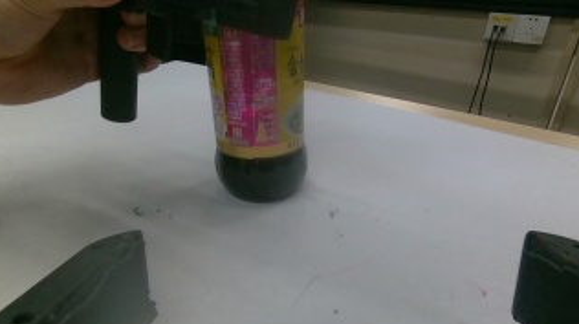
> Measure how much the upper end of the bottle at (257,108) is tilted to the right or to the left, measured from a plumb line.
to the left by 3°
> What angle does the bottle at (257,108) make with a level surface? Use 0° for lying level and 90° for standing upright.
87°
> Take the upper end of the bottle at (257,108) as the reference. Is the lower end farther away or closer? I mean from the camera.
farther away
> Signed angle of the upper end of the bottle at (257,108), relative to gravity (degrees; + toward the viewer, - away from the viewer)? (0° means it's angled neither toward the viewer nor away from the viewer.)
0
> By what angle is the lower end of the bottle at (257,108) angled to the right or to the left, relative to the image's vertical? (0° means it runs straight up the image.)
to the right by 5°
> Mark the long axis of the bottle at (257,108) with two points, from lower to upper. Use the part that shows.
(266,202) and (247,1)
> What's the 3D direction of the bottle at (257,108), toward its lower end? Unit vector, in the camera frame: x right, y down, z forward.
[0.05, 0.91, 0.42]
